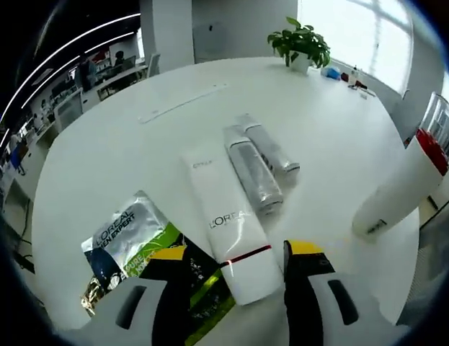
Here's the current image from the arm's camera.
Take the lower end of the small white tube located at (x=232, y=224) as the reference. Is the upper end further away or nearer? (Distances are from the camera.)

Further away.

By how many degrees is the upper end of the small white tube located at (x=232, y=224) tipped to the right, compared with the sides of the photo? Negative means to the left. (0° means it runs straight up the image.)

-22

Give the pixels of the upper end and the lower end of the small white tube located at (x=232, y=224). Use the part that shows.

(x=203, y=147) and (x=264, y=297)

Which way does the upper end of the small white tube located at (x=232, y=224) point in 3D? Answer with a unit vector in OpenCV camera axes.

[-0.29, -0.64, 0.71]

